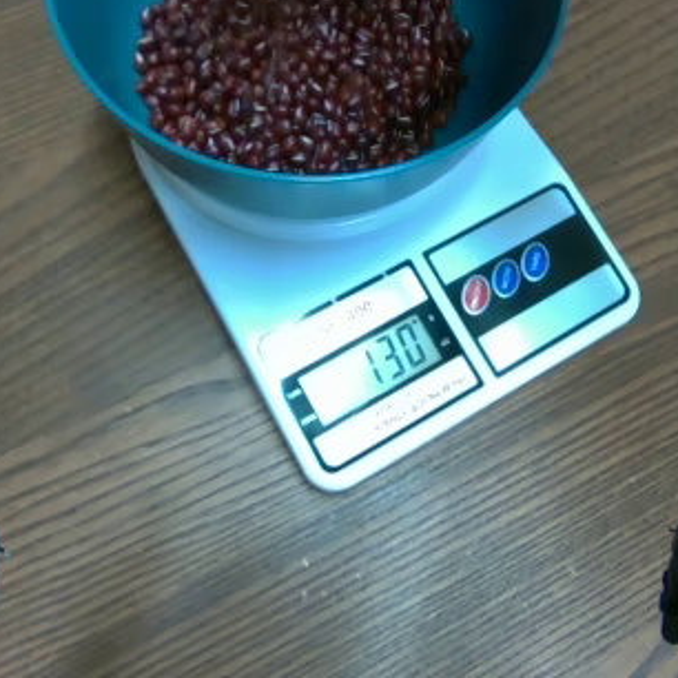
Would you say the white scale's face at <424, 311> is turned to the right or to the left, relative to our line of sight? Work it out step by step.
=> Normal (right, down, forward): (0.10, -0.18, -0.98)
Result: Right
